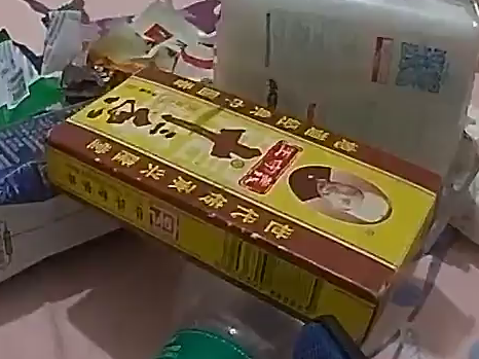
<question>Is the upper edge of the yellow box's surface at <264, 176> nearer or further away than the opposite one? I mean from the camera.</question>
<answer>Further away.</answer>
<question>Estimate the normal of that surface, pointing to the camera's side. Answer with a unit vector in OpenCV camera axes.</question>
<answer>x=0.06, y=-0.76, z=-0.64</answer>
